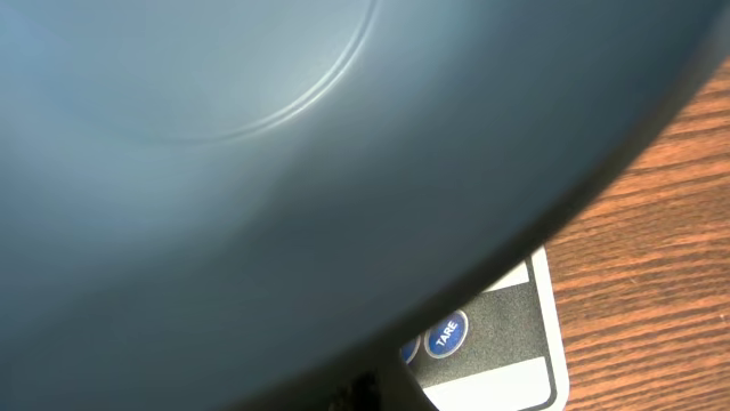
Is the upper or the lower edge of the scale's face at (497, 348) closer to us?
the upper edge
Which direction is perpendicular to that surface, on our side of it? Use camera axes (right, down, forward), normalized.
x=0.06, y=0.07, z=-1.00
